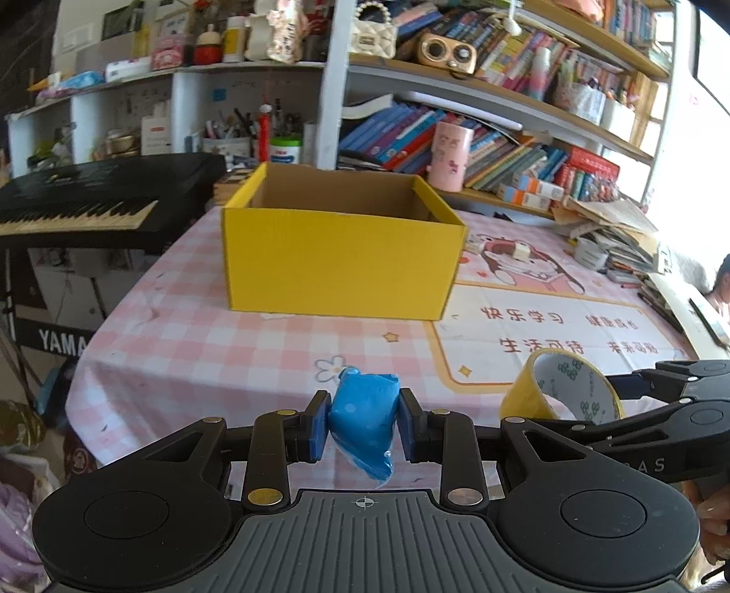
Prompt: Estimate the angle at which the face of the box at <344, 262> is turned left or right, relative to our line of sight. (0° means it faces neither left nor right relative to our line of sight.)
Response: Right by 3°.

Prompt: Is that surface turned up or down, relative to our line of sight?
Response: Down.

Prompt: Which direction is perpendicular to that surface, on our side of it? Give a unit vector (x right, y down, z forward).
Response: [0.09, 0.57, -0.82]

